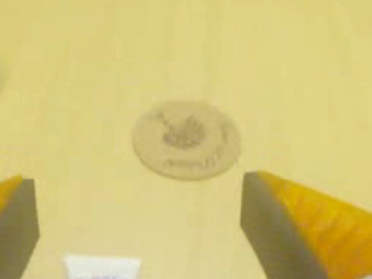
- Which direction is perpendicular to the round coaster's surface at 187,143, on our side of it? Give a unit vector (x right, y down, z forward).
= (0.12, -0.57, -0.81)
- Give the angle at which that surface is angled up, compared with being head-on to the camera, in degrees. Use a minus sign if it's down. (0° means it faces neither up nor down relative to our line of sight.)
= 35
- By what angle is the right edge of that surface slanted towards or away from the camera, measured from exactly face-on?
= away by 9°
